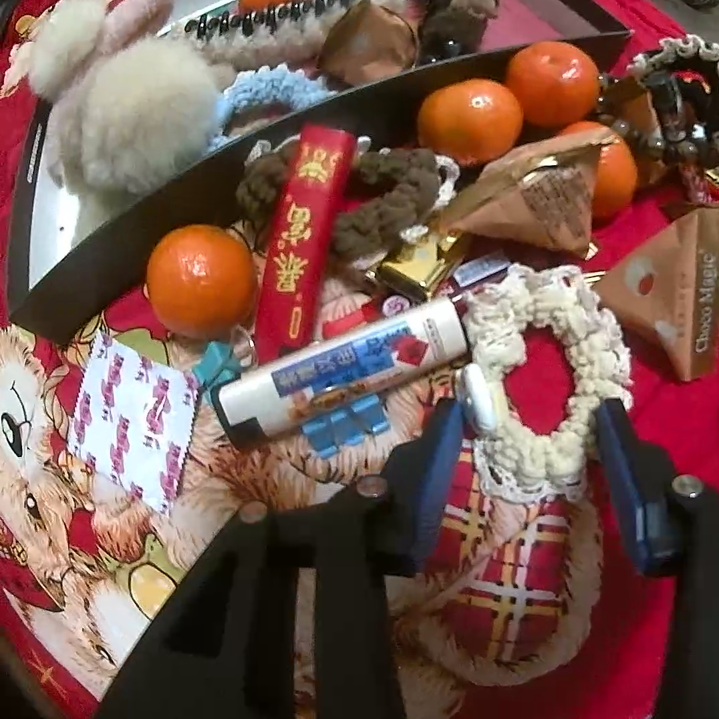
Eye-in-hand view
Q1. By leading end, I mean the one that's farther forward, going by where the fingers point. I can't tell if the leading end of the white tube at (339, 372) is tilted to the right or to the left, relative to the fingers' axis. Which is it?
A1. right

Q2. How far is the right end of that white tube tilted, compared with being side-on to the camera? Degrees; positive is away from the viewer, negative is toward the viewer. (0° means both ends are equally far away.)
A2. 0

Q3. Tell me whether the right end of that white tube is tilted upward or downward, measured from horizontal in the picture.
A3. up

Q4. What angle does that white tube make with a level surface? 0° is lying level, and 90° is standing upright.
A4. 4°

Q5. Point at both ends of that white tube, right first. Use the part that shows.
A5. (461, 320) and (220, 423)

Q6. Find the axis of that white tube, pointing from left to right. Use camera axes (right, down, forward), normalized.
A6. (0.92, -0.39, 0.05)

